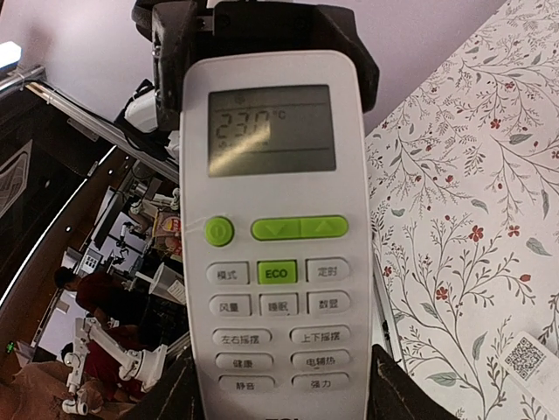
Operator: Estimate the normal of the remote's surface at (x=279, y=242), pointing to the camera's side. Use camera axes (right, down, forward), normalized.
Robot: (-0.04, -0.05, -1.00)
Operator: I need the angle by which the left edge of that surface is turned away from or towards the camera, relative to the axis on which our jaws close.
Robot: 2° away from the camera
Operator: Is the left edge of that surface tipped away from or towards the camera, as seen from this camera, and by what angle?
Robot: 2° away from the camera
